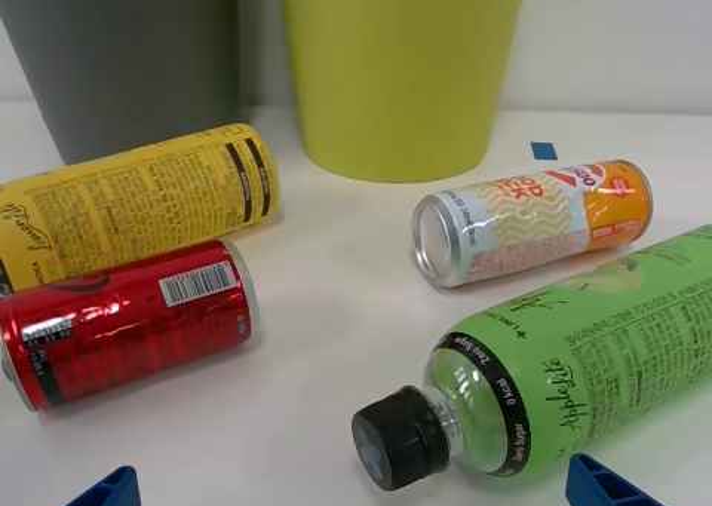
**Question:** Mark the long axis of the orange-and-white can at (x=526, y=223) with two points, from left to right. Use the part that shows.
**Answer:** (x=415, y=253) and (x=650, y=189)

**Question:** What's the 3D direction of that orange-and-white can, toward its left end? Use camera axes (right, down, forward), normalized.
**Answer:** x=-0.93, y=0.24, z=-0.29

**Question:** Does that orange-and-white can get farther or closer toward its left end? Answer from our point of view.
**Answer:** closer

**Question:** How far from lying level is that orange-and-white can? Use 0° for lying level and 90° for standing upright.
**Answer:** 3 deg

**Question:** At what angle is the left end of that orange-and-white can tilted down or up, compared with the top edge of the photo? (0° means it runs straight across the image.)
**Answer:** 15 deg down

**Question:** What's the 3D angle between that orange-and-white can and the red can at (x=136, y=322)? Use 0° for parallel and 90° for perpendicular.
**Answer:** 8 deg

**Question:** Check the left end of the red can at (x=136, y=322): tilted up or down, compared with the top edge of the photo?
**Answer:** down

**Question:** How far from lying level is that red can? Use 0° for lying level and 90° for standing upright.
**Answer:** 1 deg

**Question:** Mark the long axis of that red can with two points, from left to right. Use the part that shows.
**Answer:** (x=2, y=366) and (x=253, y=284)

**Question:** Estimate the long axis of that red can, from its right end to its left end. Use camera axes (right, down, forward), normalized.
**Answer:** x=-0.87, y=0.28, z=-0.42

